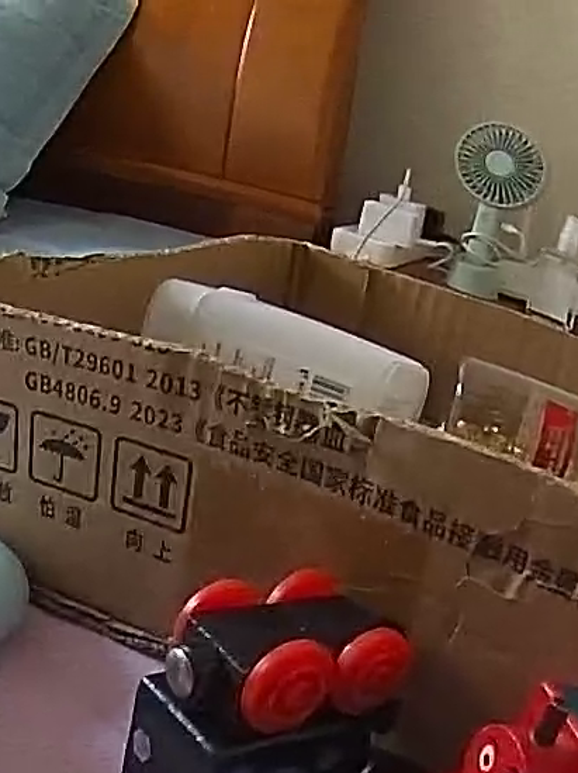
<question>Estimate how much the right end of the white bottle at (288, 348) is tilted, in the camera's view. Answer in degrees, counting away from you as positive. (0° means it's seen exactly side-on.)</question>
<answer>-16</answer>
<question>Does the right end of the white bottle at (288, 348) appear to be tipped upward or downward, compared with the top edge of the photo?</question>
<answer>Down.</answer>
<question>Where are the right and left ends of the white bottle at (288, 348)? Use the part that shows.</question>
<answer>(424, 404) and (149, 301)</answer>
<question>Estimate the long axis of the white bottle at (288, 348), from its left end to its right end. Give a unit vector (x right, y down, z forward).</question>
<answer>x=0.90, y=0.34, z=-0.26</answer>
